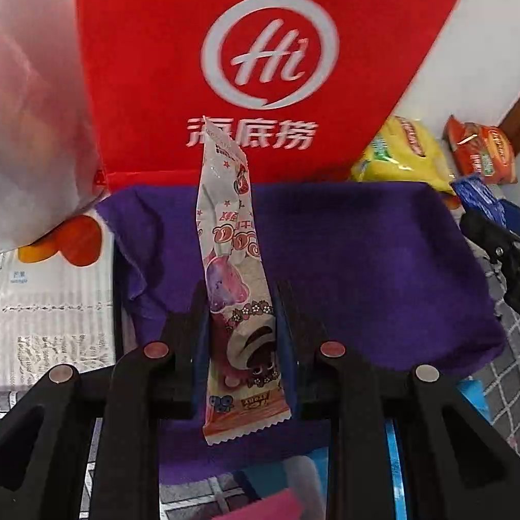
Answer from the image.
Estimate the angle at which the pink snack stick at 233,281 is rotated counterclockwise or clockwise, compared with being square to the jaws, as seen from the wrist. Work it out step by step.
Ends: upper 221,118; lower 248,441
Axis, lower to upper (right, down, forward): [-0.10, -0.98, 0.16]
Fingers: [-0.06, -0.41, 0.91]
Result: 6° counterclockwise
